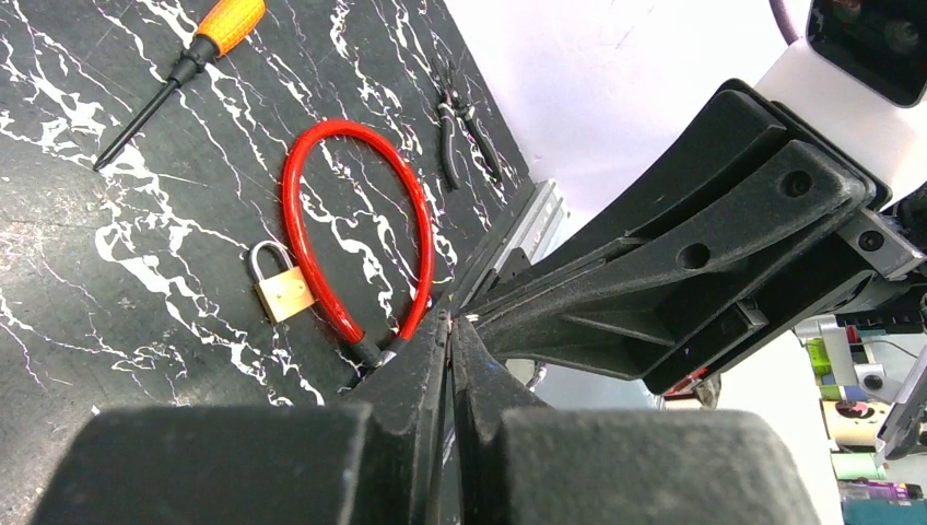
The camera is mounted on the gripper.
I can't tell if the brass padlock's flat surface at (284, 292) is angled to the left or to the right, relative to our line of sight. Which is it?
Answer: right
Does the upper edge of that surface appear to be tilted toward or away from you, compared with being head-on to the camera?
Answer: away
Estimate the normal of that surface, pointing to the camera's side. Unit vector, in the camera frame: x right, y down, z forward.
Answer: [0.78, -0.18, -0.60]
